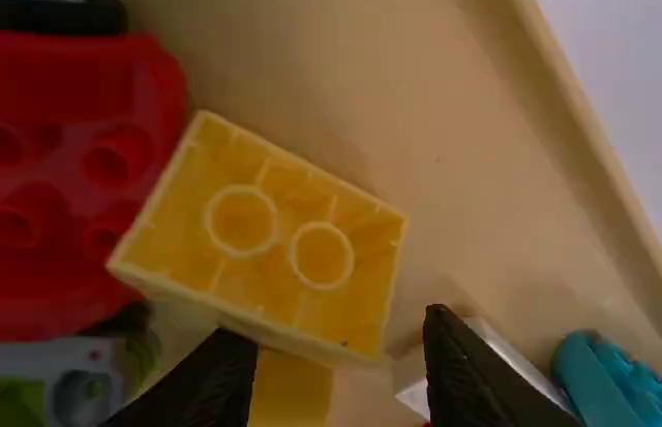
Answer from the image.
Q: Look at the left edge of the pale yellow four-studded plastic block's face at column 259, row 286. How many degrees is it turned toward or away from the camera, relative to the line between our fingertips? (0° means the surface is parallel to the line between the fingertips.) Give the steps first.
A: Normal (right, down, forward): (0.40, -0.19, -0.90)
Line between the fingertips: (1.00, -0.01, -0.03)
Result: 25° toward
